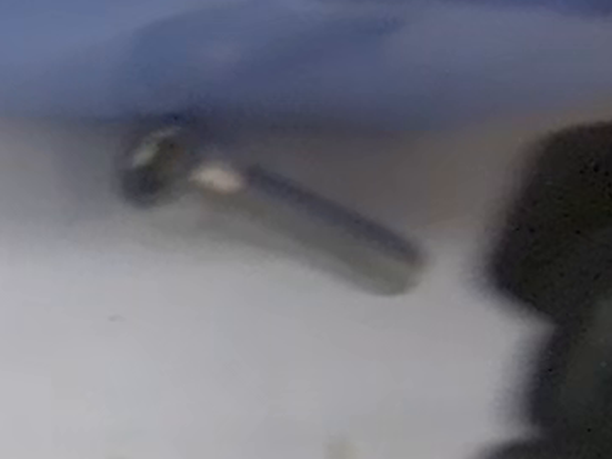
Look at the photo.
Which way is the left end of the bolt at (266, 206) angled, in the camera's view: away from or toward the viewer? Toward the viewer
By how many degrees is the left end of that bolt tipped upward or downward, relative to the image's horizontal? Upward by 24 deg
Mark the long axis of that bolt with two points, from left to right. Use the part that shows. (128, 143) and (419, 275)
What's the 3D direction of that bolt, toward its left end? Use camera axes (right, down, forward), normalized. x=-0.60, y=-0.35, z=-0.72
